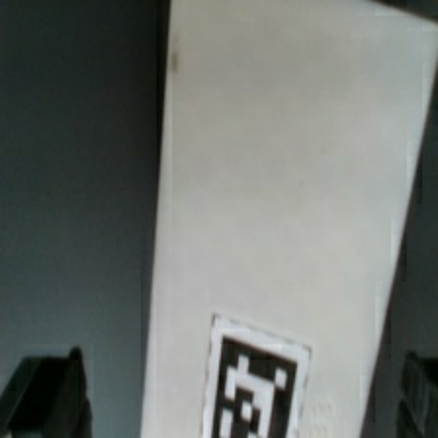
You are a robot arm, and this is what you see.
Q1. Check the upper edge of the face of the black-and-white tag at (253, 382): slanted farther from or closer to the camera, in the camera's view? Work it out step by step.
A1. Normal (right, down, forward): [-0.09, 0.26, -0.96]
Result: closer to the camera

